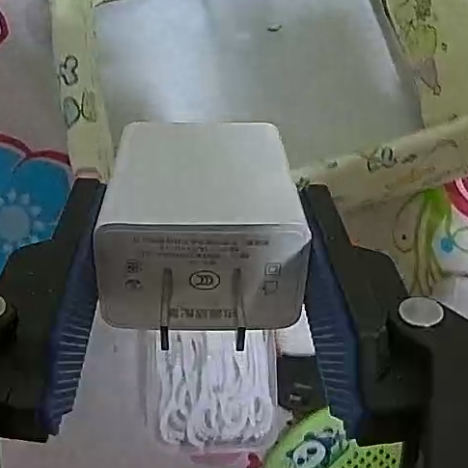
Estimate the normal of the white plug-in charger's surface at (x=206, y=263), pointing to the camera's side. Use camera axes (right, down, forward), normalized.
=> (0.03, 0.57, -0.82)
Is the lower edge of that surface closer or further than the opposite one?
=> further
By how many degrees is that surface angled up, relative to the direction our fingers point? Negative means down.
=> -1
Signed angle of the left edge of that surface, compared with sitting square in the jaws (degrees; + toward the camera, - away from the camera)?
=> -2
